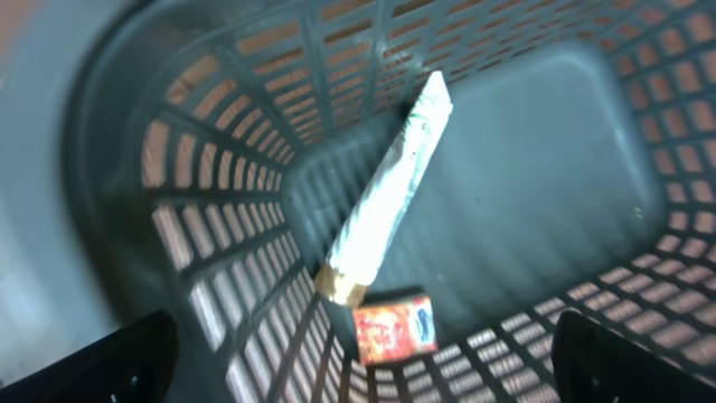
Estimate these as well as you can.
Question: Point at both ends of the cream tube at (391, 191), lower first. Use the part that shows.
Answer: (333, 301) and (450, 77)

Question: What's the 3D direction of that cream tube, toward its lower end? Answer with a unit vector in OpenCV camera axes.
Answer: (-0.46, 0.89, 0.05)

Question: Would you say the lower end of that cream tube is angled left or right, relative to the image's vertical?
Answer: Left

